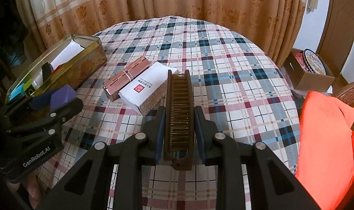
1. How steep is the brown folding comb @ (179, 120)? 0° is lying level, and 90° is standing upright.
6 deg
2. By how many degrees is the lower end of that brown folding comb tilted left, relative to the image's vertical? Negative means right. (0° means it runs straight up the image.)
2
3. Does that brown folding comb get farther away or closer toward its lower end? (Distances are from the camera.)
closer
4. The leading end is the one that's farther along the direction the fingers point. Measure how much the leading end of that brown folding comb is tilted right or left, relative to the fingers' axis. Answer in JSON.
{"direction": "right", "degrees": 2}
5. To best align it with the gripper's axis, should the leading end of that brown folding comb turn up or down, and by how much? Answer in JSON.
{"turn": "down", "degrees": 33}
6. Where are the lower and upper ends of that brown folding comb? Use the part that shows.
(177, 170) and (180, 69)
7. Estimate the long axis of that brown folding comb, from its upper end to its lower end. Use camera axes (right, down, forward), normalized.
x=-0.04, y=0.87, z=-0.49
